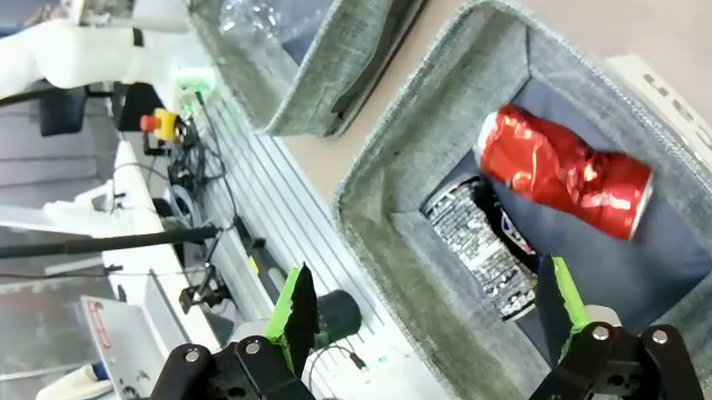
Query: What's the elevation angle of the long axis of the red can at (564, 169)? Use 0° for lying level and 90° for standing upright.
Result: 7°.
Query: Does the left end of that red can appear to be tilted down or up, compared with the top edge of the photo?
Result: Up.
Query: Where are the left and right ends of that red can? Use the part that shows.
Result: (482, 129) and (644, 212)
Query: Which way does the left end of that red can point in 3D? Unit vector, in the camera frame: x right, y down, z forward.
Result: x=-0.74, y=-0.48, z=0.47
